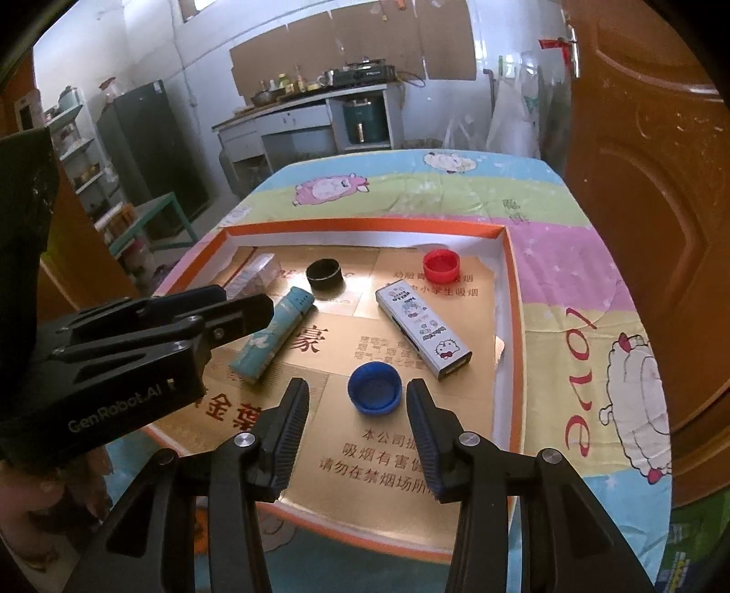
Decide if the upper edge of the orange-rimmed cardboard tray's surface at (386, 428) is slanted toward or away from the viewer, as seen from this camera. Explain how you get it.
Normal (right, down, forward): x=-0.17, y=-0.68, z=-0.71
Result: Away from the viewer.
